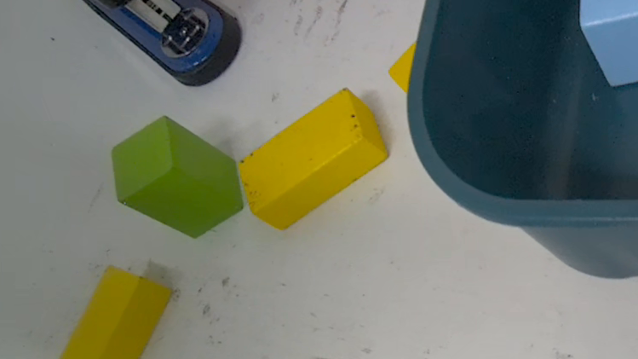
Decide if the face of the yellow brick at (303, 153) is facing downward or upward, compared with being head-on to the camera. Upward.
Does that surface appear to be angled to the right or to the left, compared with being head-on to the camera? To the left.
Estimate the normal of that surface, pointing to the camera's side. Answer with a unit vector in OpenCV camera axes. (-0.66, -0.46, -0.60)
